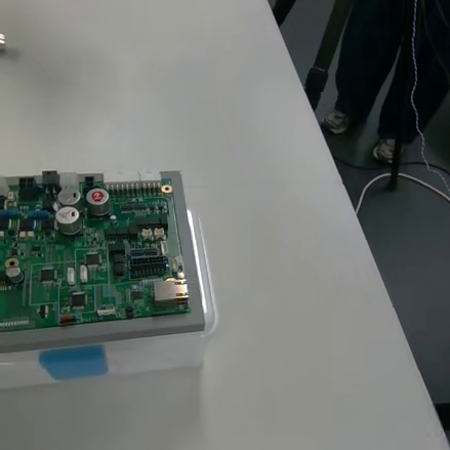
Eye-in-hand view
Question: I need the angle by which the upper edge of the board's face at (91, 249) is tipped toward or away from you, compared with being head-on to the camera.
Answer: 34° away

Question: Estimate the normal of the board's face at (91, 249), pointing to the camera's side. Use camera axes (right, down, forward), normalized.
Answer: [0.11, -0.60, -0.79]

